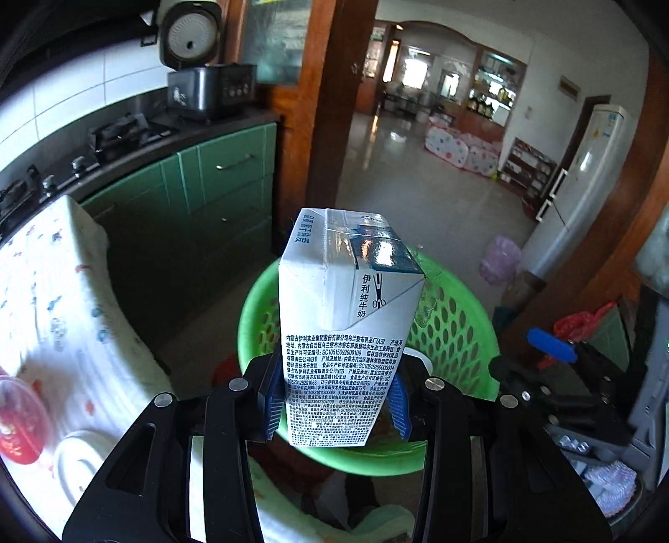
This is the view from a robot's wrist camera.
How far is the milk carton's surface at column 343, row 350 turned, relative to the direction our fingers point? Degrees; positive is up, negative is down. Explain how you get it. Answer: Normal (right, down, forward): (0.03, 0.44, -0.90)
Fingers: (0.00, -0.27, 0.96)
Result: -11
